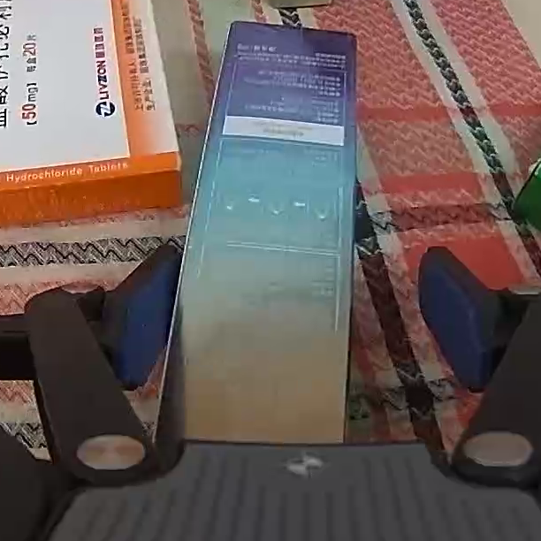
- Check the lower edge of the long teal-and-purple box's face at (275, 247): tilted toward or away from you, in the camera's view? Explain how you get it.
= Normal (right, down, forward): x=0.04, y=-0.45, z=-0.89
Result: toward
